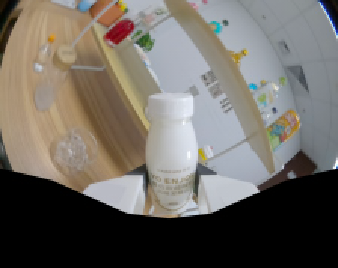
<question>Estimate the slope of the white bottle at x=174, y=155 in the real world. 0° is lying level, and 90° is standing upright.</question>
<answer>31°</answer>
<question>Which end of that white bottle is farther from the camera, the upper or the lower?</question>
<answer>lower</answer>
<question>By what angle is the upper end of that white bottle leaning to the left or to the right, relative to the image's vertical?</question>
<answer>0°</answer>
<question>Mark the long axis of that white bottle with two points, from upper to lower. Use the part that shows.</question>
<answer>x=174, y=94 and x=173, y=214</answer>
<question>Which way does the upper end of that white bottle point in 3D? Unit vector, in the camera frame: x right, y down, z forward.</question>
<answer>(-0.01, -0.95, -0.32)</answer>
